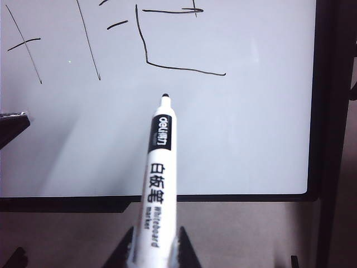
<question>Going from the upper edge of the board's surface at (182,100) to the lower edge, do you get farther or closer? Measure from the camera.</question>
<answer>Farther.</answer>
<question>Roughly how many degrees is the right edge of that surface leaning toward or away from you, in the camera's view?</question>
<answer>11 degrees toward.</answer>
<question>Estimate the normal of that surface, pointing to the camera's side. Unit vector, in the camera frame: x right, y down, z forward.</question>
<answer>x=-0.18, y=0.55, z=-0.82</answer>
